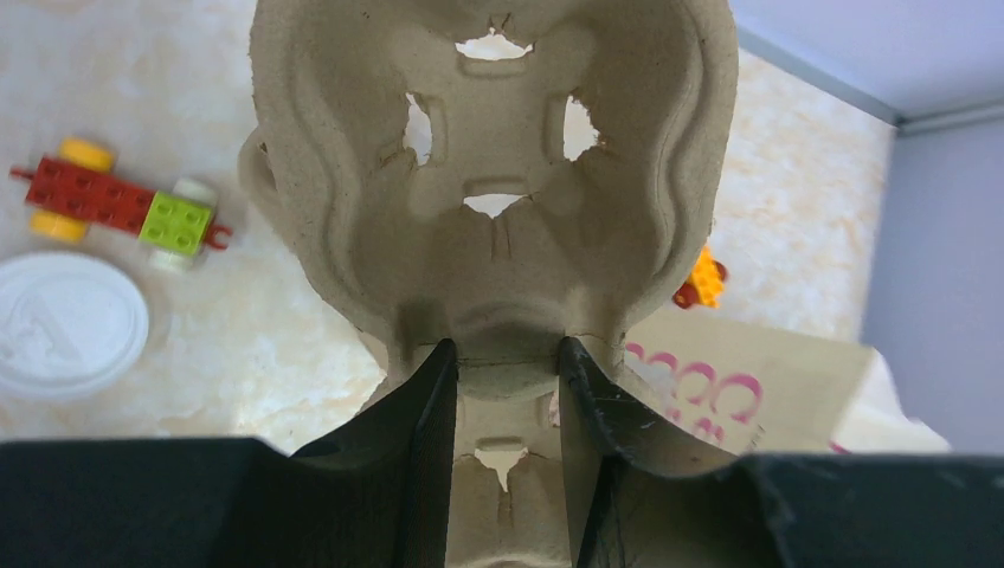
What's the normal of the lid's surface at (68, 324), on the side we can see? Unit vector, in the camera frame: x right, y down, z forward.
[0.40, 0.08, -0.91]
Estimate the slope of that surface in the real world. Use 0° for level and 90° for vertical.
1°
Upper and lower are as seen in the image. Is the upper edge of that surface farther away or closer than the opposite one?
closer
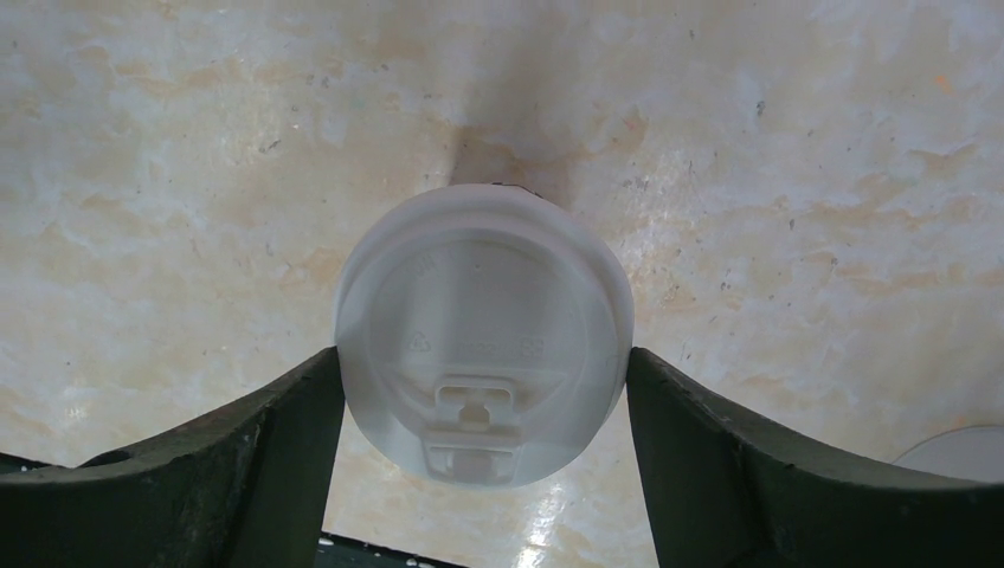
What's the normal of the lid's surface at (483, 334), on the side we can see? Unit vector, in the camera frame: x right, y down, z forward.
[-0.03, 0.25, -0.97]
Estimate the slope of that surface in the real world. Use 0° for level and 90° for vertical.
5°
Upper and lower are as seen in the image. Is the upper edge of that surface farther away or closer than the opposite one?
closer
